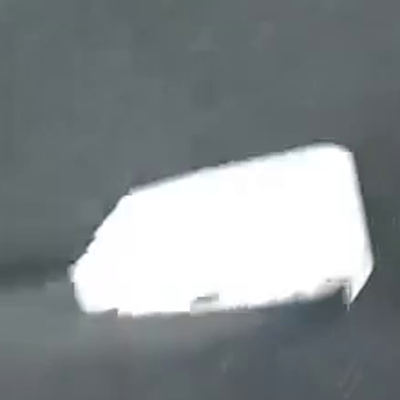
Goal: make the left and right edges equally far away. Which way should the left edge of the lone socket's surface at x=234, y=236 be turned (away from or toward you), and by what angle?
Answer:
Turn it away from me by 2 deg.
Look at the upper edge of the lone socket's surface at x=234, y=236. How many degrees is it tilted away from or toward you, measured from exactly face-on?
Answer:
Toward by 5 deg.
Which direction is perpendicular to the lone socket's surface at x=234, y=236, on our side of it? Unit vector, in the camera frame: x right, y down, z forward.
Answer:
[0.00, 0.04, -1.00]
